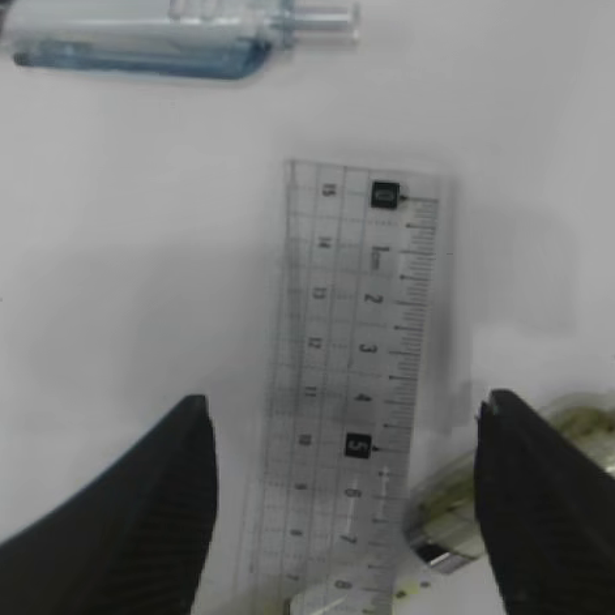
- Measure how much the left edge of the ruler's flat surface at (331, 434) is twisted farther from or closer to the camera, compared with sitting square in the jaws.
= 6° farther from the camera
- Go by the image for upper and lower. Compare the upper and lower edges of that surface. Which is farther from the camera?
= the lower edge
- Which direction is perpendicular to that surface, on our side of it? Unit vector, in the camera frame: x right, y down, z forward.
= [-0.14, 0.17, -0.98]
